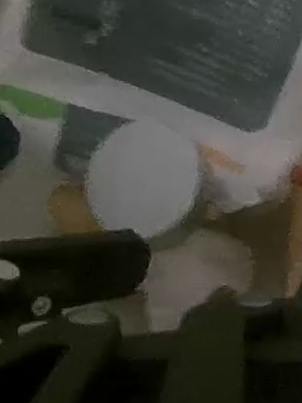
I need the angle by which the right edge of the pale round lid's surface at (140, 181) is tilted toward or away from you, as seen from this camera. 18° toward
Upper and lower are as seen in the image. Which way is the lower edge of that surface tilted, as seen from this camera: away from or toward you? toward
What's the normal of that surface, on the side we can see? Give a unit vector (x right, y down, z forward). [-0.28, -0.30, -0.91]
